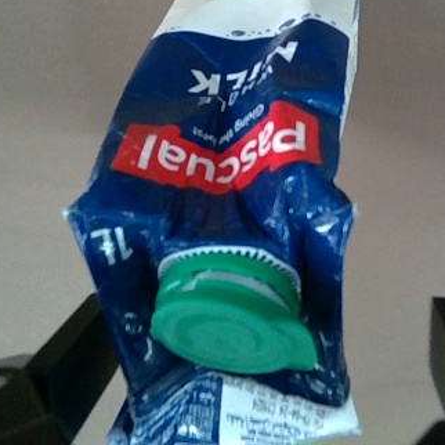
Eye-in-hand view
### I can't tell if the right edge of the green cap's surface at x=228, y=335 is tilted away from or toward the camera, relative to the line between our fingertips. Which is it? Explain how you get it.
Normal (right, down, forward): x=-0.25, y=0.77, z=-0.59
Line between the fingertips: x=0.99, y=0.00, z=-0.16
Result: Toward.

